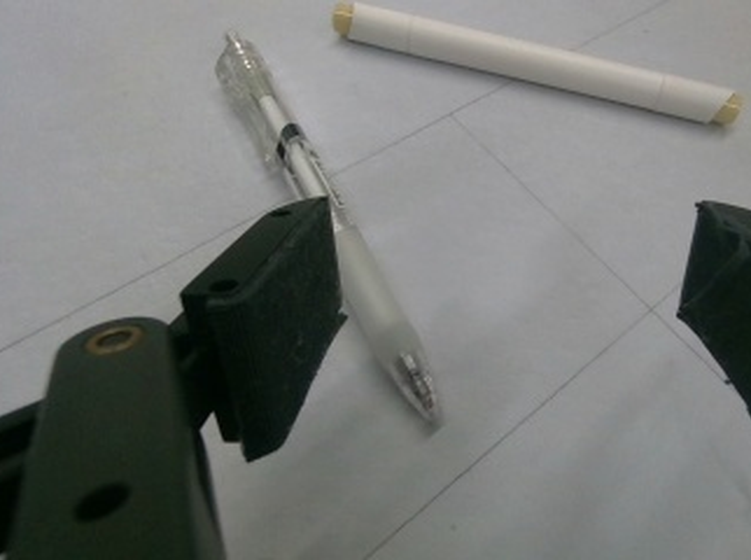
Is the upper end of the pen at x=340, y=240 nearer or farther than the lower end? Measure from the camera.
Farther

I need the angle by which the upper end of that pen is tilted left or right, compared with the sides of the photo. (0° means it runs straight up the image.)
29 degrees left

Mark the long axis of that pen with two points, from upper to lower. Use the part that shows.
x=226, y=34 and x=440, y=418

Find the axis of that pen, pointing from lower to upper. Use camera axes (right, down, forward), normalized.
(-0.44, -0.78, 0.44)

